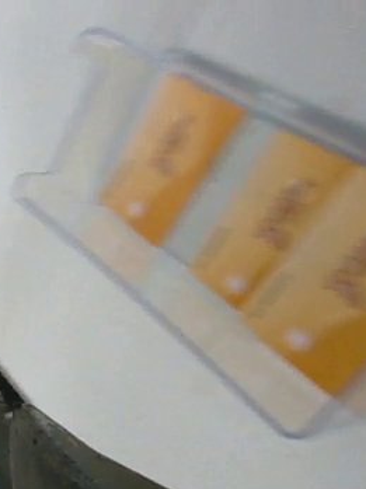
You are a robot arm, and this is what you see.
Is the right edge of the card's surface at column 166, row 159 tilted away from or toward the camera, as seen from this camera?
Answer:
toward
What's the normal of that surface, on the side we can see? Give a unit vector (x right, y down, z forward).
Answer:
(-0.57, -0.05, -0.82)
